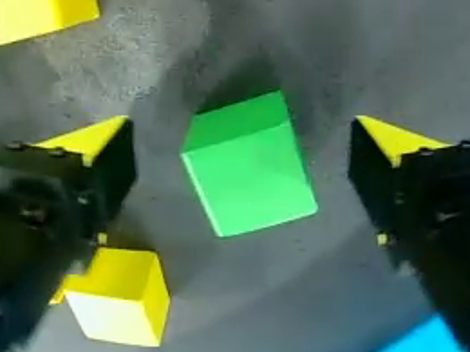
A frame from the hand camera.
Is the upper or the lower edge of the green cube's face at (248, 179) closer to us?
upper
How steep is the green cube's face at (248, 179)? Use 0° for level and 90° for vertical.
2 deg
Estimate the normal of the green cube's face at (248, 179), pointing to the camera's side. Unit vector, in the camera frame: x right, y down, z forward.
(-0.02, 0.47, -0.88)
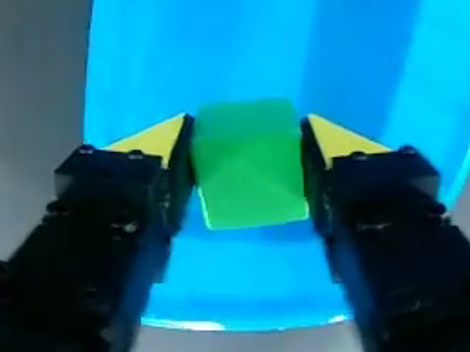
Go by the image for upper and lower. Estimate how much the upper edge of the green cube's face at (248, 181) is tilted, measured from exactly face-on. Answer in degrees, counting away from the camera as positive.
-20
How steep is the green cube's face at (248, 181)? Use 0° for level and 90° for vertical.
19 deg
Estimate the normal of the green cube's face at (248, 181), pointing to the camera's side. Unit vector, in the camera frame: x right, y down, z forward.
(0.01, 0.33, -0.94)
